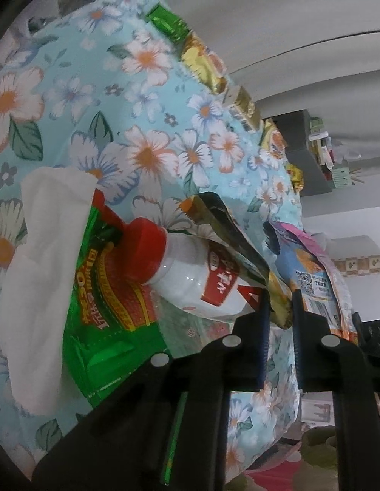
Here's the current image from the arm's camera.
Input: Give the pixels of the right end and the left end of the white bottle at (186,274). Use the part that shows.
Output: (255,310) and (122,232)
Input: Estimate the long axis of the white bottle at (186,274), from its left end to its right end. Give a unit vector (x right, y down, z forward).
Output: [0.76, 0.51, 0.40]
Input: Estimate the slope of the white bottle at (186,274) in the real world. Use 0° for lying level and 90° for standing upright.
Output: 11°
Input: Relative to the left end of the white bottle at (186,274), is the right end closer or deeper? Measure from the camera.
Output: Deeper
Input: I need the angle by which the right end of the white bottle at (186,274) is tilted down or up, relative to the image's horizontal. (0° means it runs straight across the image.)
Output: Down by 30°
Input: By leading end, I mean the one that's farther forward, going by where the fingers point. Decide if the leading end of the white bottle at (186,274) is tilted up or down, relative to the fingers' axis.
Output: Down
